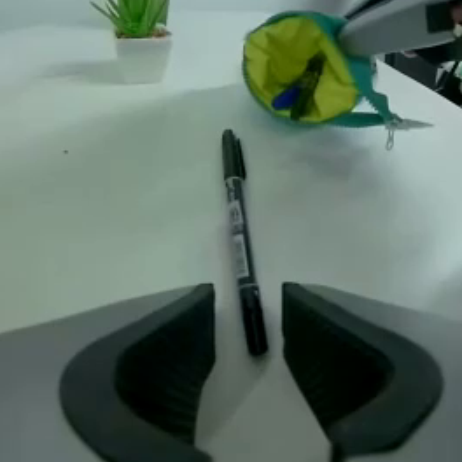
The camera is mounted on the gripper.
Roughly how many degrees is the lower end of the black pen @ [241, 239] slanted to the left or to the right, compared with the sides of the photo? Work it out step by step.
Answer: Ends: lower [256, 356]; upper [228, 130]
Result: 7° right
